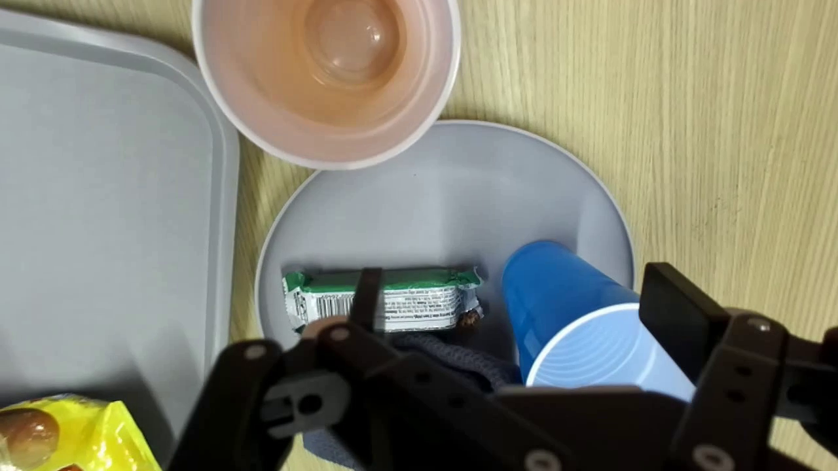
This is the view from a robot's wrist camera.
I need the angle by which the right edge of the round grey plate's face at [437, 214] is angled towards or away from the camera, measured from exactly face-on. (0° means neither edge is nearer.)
6° away
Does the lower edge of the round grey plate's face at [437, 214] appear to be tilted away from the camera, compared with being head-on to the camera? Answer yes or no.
yes
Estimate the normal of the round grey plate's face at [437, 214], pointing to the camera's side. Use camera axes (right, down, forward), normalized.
(0.06, 0.40, -0.91)
